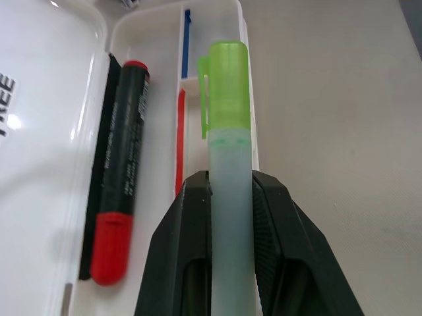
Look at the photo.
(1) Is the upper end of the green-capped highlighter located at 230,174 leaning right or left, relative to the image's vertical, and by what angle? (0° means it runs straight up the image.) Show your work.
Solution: Ends: upper 225,41; lower 234,315
Result: 2° left.
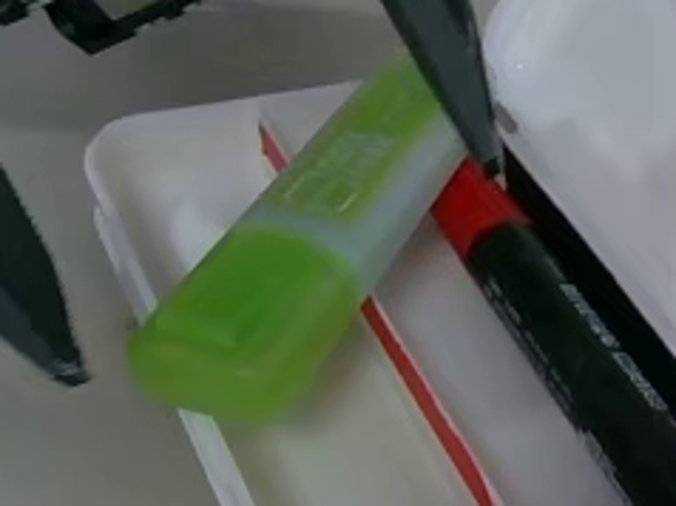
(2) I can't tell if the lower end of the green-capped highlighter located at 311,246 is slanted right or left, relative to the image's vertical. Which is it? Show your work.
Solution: Ends: lower 187,417; upper 434,80
Result: Left.
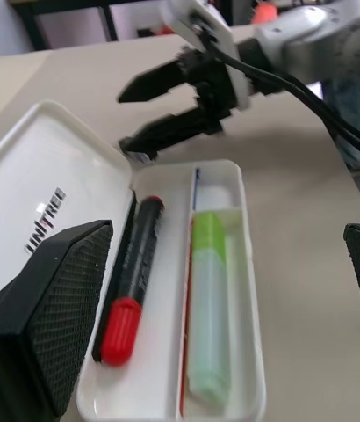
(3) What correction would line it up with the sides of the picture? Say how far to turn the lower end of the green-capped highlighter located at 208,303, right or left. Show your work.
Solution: Ends: lower 207,407; upper 210,212
Result: Turn it 1° right.
